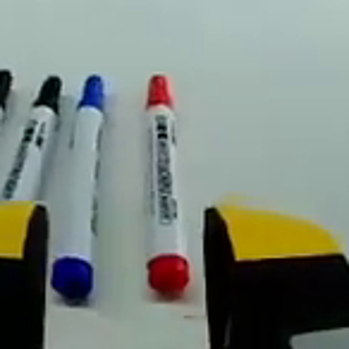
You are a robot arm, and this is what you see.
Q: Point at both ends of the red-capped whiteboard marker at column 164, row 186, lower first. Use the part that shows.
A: column 167, row 296 and column 158, row 75
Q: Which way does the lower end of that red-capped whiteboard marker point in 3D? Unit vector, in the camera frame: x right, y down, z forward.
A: [0.05, 0.67, -0.74]
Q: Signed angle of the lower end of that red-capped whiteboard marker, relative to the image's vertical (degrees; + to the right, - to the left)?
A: 2
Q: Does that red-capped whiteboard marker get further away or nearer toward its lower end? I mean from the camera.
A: nearer
